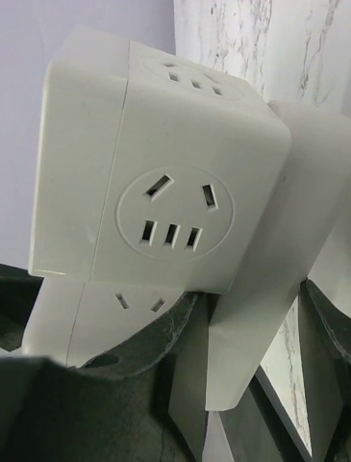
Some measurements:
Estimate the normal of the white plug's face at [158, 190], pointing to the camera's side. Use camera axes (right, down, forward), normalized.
[0.08, 0.56, -0.83]

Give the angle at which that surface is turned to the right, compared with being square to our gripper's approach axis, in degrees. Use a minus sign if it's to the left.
15

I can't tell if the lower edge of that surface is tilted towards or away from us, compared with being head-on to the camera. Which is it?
Away

